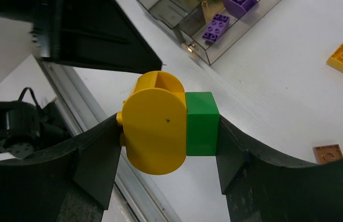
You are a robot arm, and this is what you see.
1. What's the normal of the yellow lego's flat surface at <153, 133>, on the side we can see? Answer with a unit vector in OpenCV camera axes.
[-0.04, 0.39, -0.92]
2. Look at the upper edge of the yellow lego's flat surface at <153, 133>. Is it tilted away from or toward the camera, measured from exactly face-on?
toward the camera
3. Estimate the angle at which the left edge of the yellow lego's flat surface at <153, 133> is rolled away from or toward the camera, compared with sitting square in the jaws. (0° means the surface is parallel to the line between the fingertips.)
1° away from the camera
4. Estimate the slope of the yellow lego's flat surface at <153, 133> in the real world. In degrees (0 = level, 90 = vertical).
42°
